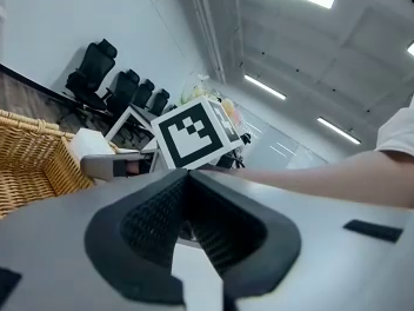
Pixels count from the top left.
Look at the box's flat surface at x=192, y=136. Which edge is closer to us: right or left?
right
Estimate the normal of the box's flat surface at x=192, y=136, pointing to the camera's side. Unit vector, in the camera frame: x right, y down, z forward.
[-0.09, -0.02, -1.00]
